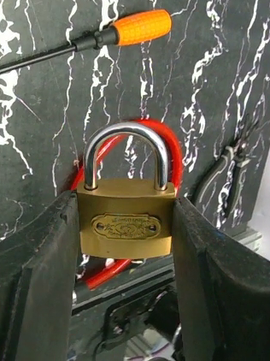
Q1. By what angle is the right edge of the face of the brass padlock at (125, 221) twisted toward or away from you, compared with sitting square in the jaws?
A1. 1 deg toward me

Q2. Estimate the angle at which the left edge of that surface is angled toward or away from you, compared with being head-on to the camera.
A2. 2 deg away from me

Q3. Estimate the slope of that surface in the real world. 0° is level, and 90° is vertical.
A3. 43 deg

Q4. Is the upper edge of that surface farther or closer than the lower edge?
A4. Closer

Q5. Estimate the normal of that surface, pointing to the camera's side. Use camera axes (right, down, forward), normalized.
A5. (-0.01, 0.37, -0.93)

